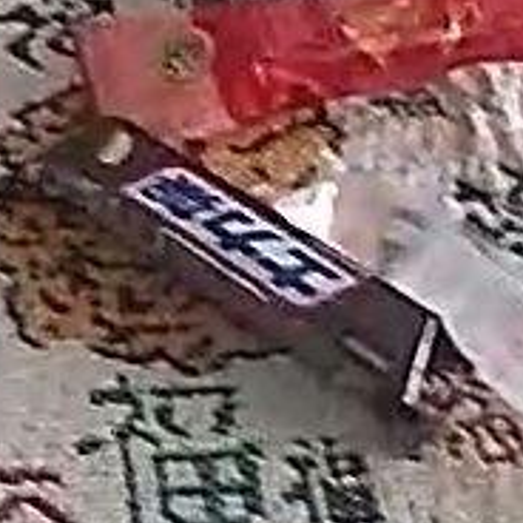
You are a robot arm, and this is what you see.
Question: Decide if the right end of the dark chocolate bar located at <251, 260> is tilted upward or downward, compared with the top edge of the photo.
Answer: Down

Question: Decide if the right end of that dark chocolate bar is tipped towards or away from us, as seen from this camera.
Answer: Towards

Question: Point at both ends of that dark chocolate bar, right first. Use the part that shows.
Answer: <446, 391> and <55, 130>

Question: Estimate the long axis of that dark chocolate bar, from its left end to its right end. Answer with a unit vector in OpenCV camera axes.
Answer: x=0.81, y=0.53, z=-0.25

